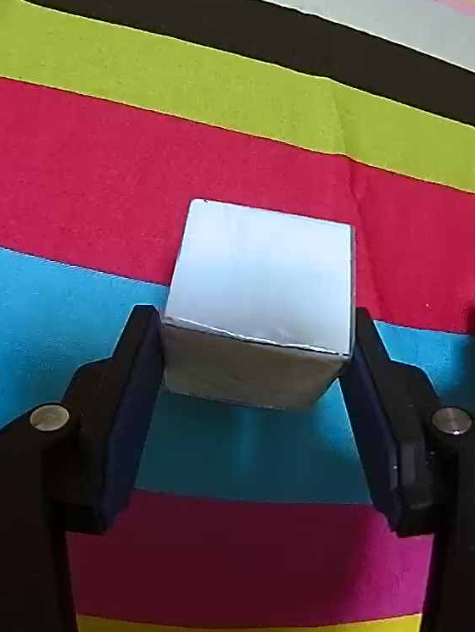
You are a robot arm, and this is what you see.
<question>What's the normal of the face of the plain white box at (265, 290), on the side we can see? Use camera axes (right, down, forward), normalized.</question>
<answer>[0.08, -0.34, -0.94]</answer>
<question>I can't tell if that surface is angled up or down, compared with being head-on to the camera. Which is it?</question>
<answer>up</answer>
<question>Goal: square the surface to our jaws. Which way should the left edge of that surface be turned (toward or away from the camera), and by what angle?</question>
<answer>turn it away from the camera by 4°</answer>
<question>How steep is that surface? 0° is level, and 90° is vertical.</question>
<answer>12°</answer>
